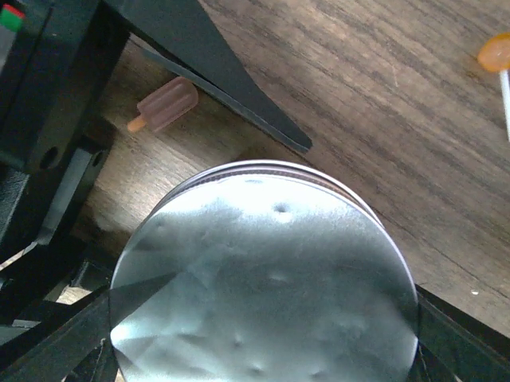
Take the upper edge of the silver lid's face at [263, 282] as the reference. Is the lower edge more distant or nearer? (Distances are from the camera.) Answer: More distant
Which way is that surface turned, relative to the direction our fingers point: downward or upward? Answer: Up
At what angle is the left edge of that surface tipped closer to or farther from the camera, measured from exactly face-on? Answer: Farther by 2 deg
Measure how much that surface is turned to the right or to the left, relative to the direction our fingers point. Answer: Left by 3 deg
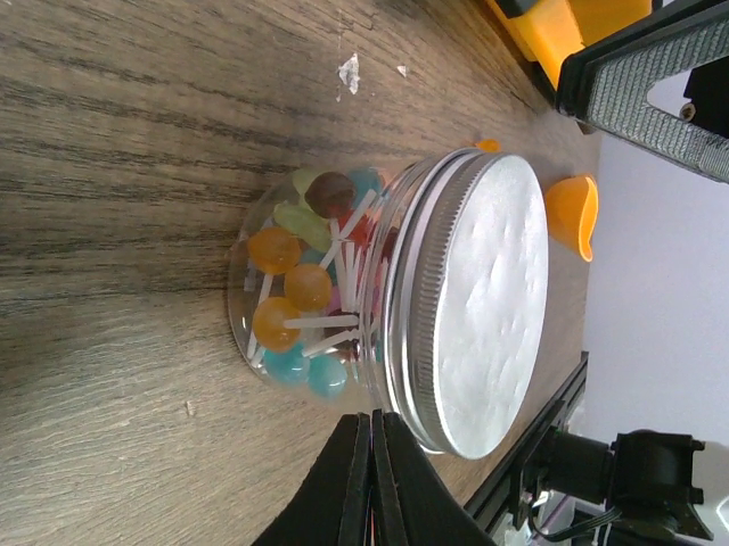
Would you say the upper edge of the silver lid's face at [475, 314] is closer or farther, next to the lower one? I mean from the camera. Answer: Closer
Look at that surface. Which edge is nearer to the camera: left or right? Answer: Left
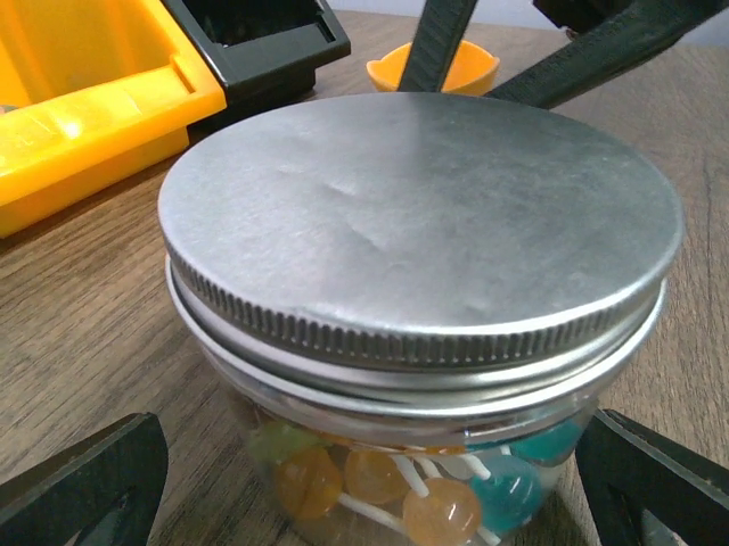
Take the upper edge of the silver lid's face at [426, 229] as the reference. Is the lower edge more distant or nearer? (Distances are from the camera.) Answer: Nearer
